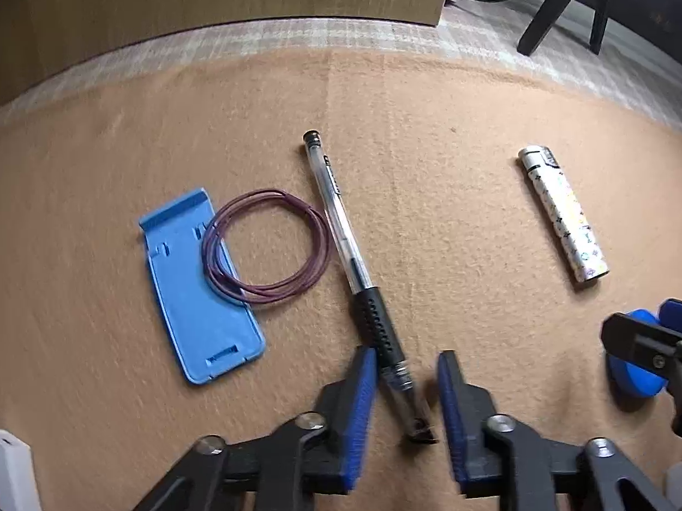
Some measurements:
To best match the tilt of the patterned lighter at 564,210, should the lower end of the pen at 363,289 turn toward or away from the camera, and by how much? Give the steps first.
Ends: lower 426,445; upper 308,131
Axis, upper to lower (right, down, forward): x=0.31, y=0.88, z=-0.35
Other ends: lower 595,279; upper 529,144
Other axis, upper to lower: x=0.25, y=0.90, z=-0.35
Result: 0 deg

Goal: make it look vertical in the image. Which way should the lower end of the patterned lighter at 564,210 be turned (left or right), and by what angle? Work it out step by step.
Ends: lower 595,279; upper 529,144
Result: Turn it left by 26 deg

